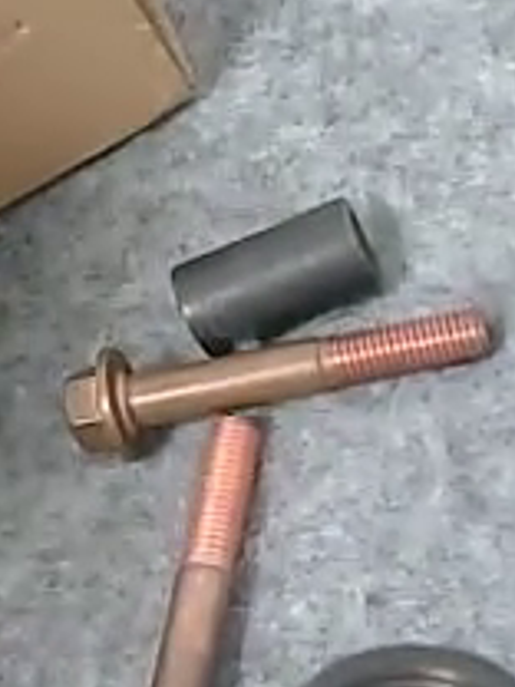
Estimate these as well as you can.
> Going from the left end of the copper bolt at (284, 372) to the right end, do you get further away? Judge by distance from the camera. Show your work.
Ends: right (494, 329); left (66, 417)
Axis, left to right (right, down, forward): x=0.96, y=-0.21, z=-0.18
Result: No.
